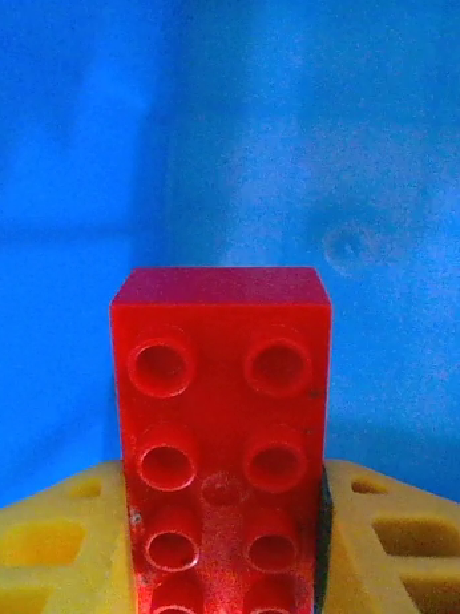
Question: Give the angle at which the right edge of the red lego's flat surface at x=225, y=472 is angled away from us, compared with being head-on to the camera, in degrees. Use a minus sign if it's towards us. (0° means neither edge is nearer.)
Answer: -1

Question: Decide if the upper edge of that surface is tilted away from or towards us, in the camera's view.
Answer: towards

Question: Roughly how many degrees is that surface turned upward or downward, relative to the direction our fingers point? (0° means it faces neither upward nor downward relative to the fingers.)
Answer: 12 degrees up

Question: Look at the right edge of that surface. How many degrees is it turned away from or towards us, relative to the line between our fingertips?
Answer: 1 degree towards

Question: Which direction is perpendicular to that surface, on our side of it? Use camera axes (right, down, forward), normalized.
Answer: x=-0.01, y=0.27, z=-0.96

